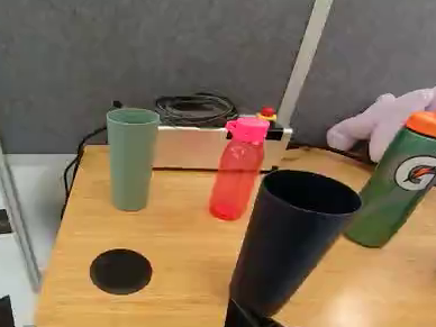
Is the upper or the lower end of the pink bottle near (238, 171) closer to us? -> Upper.
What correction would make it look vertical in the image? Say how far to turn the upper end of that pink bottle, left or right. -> Turn it left by 15°.
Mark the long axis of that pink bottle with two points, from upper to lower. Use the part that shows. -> (252, 117) and (224, 219)
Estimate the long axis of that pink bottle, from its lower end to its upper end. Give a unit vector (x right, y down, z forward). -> x=0.17, y=-0.94, z=-0.31
